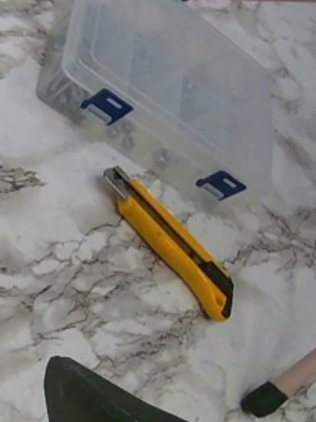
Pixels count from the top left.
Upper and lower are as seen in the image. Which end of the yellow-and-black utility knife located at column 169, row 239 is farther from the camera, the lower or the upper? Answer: Lower.
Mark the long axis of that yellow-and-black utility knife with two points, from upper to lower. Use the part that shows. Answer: column 106, row 171 and column 236, row 312
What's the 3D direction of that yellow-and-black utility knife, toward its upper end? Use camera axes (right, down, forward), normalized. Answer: x=-0.62, y=-0.72, z=-0.33
